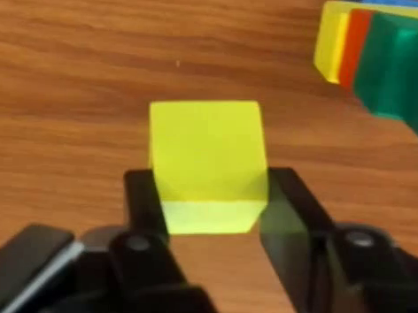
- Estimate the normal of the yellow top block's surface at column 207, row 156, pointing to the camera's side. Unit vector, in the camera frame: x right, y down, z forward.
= [0.17, -0.38, -0.91]
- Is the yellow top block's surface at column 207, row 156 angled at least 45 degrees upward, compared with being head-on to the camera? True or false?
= false
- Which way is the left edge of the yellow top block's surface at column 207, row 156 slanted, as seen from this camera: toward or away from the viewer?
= toward
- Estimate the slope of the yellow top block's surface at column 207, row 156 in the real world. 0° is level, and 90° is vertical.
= 45 degrees
